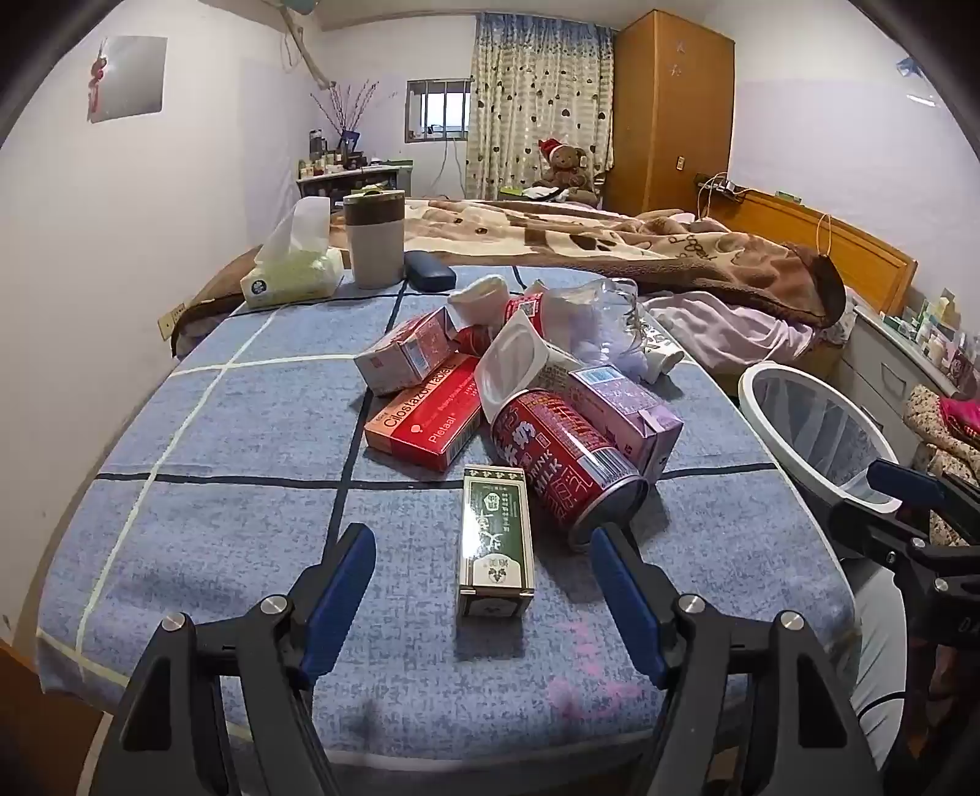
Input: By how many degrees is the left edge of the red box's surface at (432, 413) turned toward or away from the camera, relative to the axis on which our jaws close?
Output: away by 1 degree
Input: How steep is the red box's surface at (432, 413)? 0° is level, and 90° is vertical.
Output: 3 degrees
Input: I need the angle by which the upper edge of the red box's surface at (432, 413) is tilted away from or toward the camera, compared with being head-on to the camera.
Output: away by 52 degrees
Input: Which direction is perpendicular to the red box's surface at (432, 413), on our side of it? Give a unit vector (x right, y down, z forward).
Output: (0.01, -0.81, -0.59)
